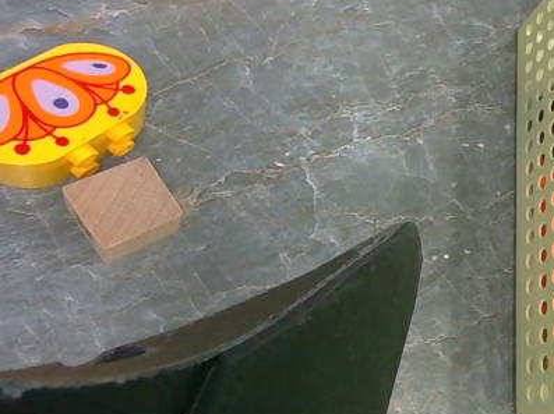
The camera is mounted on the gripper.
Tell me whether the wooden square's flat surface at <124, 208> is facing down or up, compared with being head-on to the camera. Up.
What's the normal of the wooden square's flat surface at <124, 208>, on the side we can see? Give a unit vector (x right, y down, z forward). (0.10, -0.23, -0.97)
